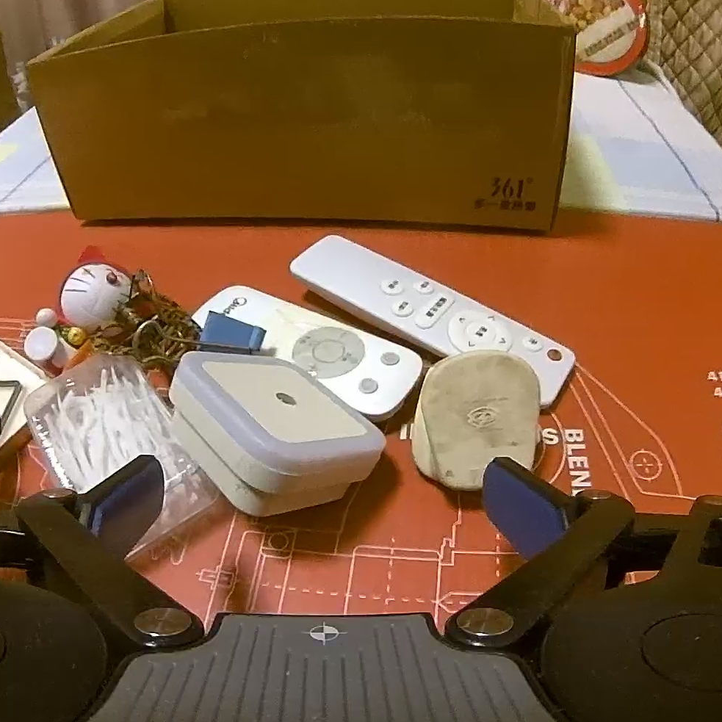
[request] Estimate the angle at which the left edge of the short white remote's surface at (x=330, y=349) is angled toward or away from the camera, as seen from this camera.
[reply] 5° away from the camera
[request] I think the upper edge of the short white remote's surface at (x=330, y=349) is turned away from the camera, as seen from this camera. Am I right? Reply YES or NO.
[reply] YES
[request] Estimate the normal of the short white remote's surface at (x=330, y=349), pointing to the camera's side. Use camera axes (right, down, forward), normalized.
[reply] [-0.02, -0.71, -0.71]
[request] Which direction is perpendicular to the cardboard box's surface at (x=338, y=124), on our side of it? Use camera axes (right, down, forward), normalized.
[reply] [-0.13, 0.75, -0.65]
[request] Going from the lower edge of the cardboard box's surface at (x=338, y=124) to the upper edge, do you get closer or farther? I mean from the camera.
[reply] closer
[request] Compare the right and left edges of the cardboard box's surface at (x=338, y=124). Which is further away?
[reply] the left edge
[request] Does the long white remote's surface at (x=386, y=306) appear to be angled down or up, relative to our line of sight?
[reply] up
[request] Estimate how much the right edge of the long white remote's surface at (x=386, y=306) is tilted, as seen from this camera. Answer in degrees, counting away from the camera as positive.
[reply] 3
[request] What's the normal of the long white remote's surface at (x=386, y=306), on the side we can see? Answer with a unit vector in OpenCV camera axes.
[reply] [0.00, -0.64, -0.77]
